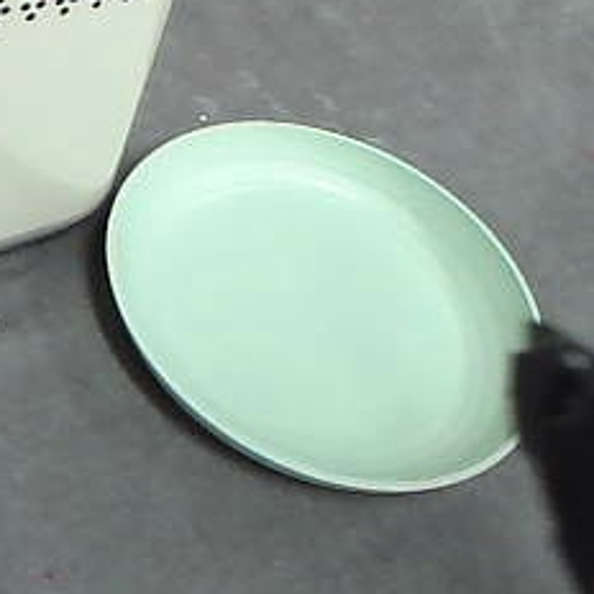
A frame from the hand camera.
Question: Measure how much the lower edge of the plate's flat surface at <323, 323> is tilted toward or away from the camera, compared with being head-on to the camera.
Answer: Toward by 39 deg.

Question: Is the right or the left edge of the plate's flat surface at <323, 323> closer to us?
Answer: Left.

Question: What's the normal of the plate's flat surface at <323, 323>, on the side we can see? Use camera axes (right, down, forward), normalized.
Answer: (0.32, -0.61, -0.73)

